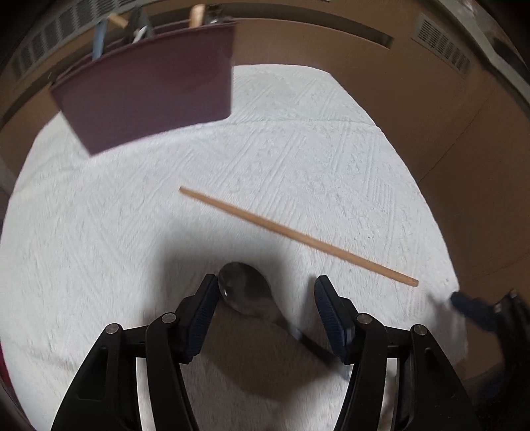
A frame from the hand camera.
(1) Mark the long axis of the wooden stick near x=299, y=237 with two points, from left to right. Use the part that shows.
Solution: x=179, y=188 and x=417, y=285
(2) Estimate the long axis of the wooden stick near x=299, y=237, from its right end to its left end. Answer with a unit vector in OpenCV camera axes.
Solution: x=-0.92, y=-0.37, z=0.10
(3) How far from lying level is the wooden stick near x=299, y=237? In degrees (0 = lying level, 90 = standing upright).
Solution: 0°
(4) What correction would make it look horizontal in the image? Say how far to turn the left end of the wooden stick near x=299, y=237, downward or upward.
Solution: turn it down by 22°
